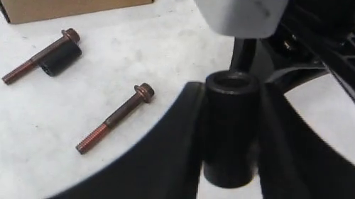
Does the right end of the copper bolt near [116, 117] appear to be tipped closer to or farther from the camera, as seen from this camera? Farther.
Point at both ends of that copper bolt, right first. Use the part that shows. [150, 87] and [79, 151]
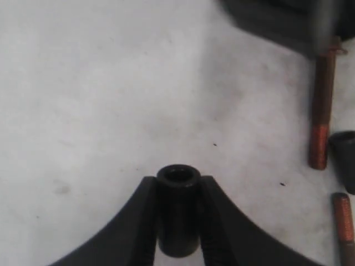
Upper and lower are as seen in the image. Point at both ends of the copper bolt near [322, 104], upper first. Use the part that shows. [327, 37] and [317, 169]
